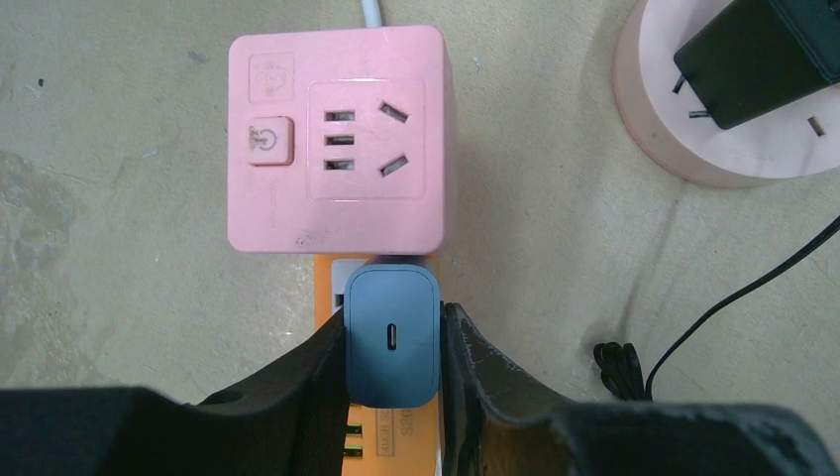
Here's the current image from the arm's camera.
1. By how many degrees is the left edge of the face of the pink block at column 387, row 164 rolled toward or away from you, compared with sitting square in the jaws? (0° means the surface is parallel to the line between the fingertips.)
7° away from me
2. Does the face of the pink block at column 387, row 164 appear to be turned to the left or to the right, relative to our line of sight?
To the left
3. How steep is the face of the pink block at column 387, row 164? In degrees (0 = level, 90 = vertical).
1°
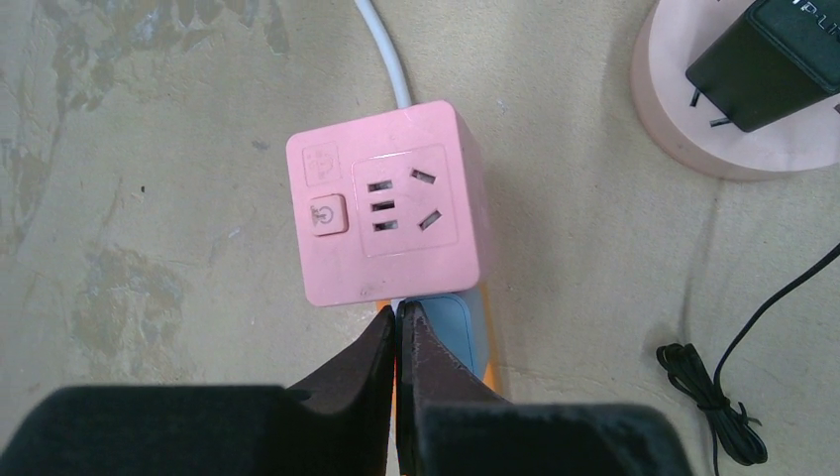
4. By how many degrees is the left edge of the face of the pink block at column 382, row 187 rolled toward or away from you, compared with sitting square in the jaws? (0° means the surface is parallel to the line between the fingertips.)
14° away from me
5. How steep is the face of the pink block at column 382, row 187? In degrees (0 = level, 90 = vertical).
2°
